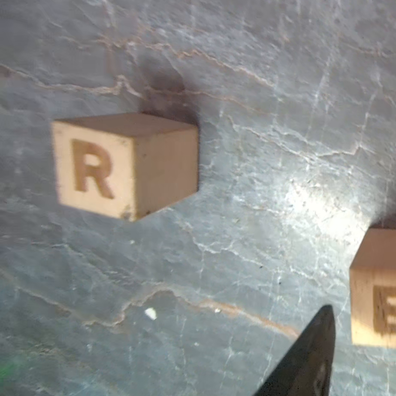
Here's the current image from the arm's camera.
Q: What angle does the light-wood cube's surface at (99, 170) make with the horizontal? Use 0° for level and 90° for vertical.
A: 3°
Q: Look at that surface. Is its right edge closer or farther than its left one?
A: Closer
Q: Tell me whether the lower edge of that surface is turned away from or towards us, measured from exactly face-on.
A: Away
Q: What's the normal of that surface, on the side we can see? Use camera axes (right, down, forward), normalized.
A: (-0.63, 0.27, -0.73)
